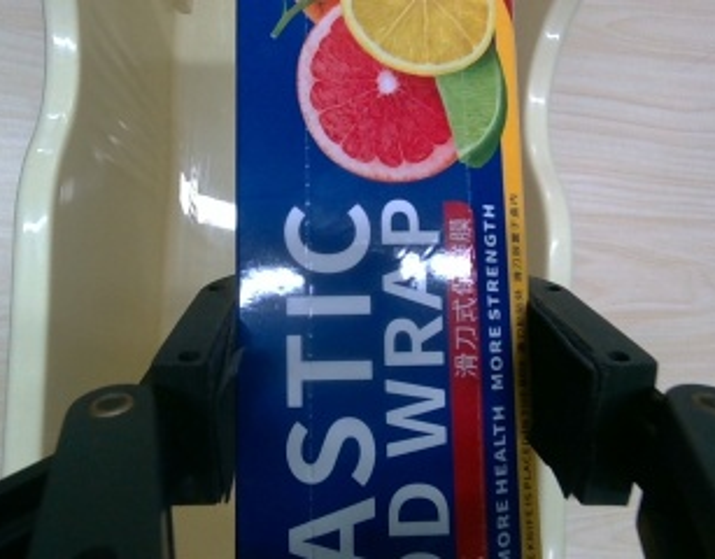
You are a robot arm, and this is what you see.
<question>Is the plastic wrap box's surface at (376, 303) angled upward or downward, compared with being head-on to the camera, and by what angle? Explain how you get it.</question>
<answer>Normal (right, down, forward): [0.09, -0.12, -0.99]
Result: Up by 4°.</answer>
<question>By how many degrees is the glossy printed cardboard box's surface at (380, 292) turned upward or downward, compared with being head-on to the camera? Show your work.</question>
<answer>Normal (right, down, forward): [0.09, -0.12, -0.99]
Result: Up by 6°.</answer>
